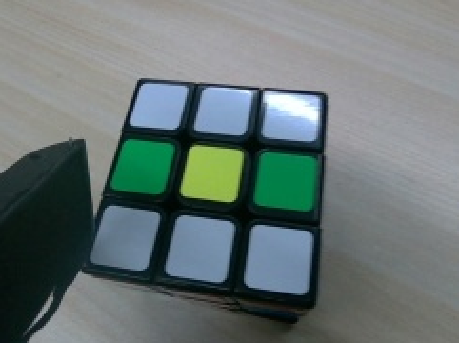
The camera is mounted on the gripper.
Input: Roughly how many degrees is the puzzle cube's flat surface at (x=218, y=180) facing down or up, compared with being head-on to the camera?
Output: up by 17°
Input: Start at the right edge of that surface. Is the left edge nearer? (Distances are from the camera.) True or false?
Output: false
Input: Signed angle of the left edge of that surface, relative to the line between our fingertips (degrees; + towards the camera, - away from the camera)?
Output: -5
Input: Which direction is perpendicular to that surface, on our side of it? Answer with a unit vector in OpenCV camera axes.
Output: x=-0.12, y=-0.30, z=-0.94
